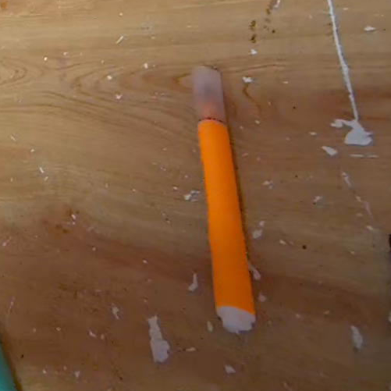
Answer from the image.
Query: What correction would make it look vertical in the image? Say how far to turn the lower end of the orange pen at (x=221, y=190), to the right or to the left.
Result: Turn it to the left by 7 degrees.
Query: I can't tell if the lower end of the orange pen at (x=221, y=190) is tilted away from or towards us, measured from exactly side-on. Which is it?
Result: Towards us.
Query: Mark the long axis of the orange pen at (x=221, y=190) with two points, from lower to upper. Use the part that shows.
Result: (x=239, y=333) and (x=205, y=66)
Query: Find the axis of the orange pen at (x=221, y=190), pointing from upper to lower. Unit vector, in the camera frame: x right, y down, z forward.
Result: x=-0.01, y=0.90, z=-0.43
